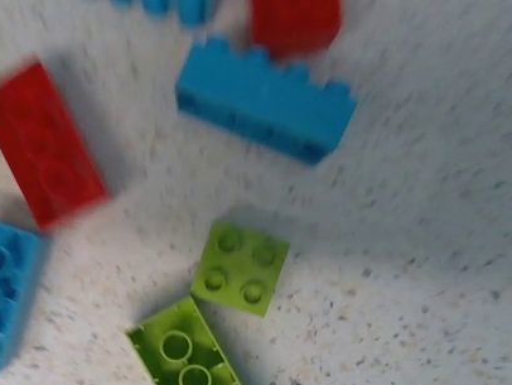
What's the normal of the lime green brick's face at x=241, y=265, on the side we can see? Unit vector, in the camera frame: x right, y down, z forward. [0.05, -0.14, -0.99]
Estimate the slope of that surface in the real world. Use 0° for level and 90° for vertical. 4 degrees
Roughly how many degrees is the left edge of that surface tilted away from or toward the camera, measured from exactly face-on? Toward by 2 degrees
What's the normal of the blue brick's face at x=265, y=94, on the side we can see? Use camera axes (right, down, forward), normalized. [0.10, -0.08, -0.99]
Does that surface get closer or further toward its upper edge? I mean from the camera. Further
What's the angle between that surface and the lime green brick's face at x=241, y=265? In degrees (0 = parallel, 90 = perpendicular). 4 degrees
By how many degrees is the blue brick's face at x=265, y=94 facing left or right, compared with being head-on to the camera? Right by 6 degrees
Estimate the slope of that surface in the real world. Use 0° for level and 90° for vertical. 2 degrees
